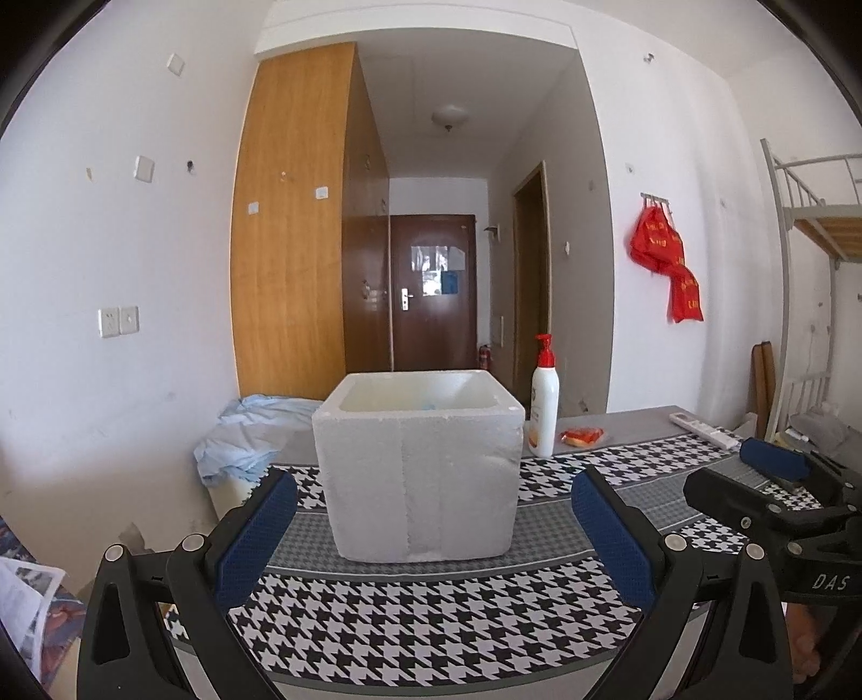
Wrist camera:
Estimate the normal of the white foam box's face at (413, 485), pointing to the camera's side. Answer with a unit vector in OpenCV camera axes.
[0.07, 0.15, -0.99]

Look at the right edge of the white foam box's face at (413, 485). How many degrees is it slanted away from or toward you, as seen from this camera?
1 degree away from me

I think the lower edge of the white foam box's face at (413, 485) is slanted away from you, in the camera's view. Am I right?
Yes

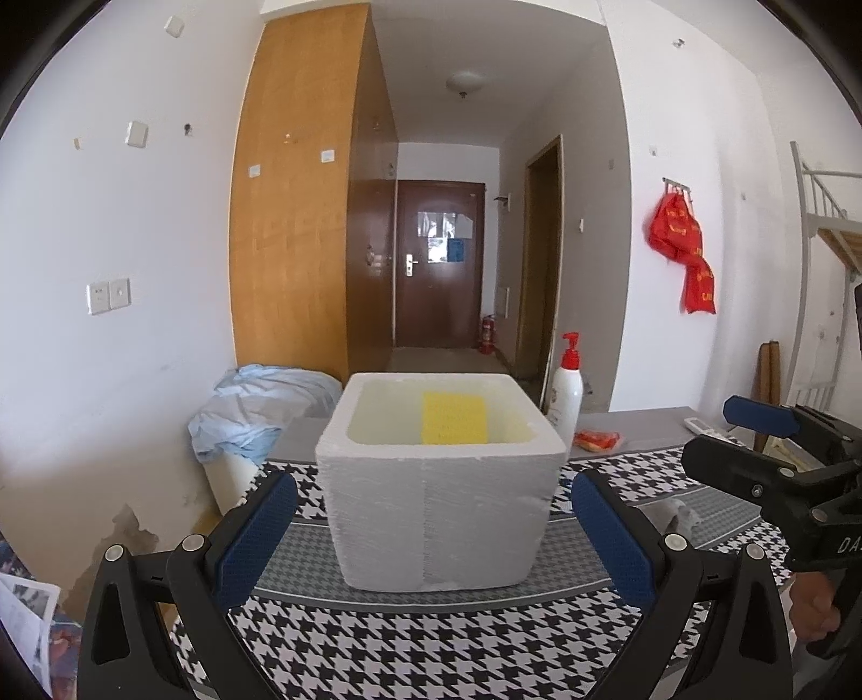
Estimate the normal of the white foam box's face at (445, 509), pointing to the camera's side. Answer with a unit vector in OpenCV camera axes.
[0.06, 0.25, -0.97]

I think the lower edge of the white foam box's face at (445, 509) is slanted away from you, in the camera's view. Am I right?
Yes

